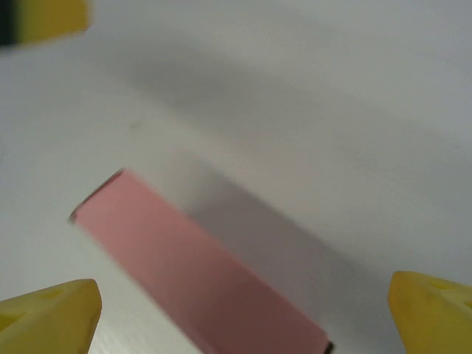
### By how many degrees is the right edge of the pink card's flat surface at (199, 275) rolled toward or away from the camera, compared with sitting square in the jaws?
4° toward

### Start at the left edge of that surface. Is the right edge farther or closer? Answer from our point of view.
closer

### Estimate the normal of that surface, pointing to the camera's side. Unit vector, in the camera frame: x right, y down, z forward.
x=-0.09, y=-0.44, z=-0.89

